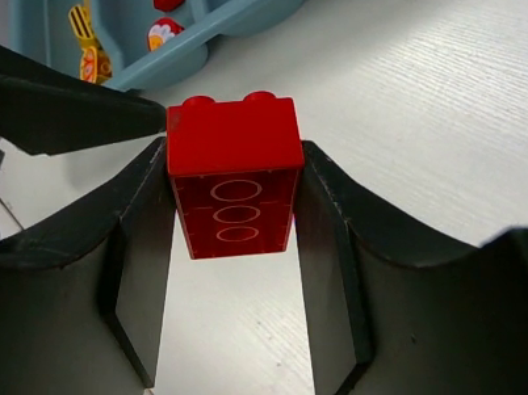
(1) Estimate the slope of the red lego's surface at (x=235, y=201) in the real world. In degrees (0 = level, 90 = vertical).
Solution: 80 deg.
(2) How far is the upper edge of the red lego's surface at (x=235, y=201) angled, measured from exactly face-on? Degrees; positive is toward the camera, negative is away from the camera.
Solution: 68
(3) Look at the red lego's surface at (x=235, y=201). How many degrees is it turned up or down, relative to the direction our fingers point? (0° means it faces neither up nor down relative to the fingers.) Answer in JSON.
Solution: {"direction": "down", "degrees": 5}
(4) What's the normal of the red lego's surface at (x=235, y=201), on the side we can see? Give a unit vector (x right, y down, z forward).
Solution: x=0.08, y=0.92, z=-0.38
